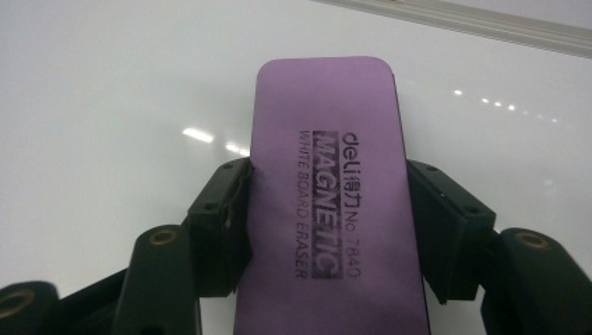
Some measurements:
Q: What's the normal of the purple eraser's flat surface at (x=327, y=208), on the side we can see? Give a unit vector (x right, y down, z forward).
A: (-0.07, -0.34, -0.94)
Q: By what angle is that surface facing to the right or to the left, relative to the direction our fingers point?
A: 6 degrees left.
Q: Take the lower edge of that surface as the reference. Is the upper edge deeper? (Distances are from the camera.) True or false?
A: True.
